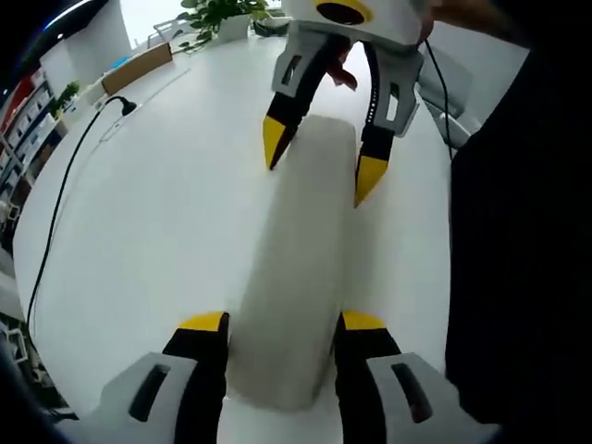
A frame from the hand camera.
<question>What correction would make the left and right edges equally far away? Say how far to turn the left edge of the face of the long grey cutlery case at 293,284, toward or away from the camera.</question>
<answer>0 deg</answer>
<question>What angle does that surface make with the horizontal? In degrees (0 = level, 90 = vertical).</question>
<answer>3 deg</answer>
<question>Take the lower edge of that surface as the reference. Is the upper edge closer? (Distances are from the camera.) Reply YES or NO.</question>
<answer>NO</answer>
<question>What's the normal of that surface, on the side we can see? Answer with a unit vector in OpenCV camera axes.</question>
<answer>(0.00, -0.47, -0.88)</answer>
